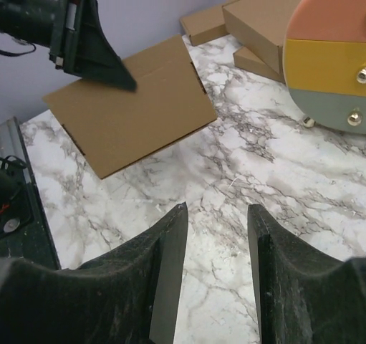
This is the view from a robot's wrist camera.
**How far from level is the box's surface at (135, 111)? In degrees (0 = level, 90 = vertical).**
60°

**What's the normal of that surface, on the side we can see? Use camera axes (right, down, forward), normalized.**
[0.13, 0.27, -0.95]

